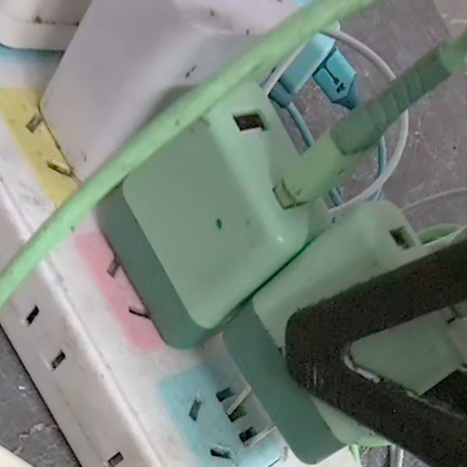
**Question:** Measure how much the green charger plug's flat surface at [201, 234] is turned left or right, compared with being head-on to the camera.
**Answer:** 31° left

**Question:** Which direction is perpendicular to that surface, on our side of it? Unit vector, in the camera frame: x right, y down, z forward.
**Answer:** (-0.48, 0.09, -0.87)

